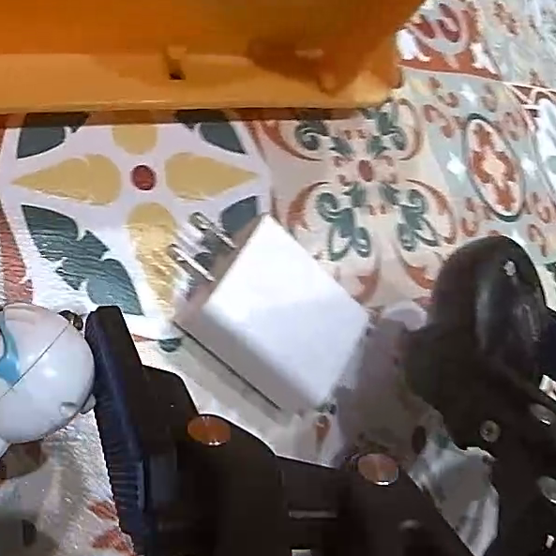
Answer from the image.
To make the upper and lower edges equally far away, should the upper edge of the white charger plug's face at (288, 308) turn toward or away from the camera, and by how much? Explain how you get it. Normal (right, down, forward): [0.52, -0.23, -0.82]
Result: turn it 12° toward the camera
